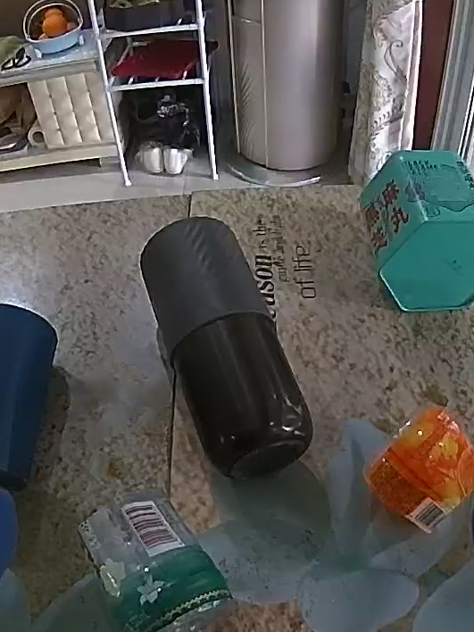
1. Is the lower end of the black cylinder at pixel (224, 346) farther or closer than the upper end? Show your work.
Ends: lower (268, 473); upper (182, 219)
Axis, upper to lower (right, down, forward): [0.29, 0.81, -0.51]
Result: closer
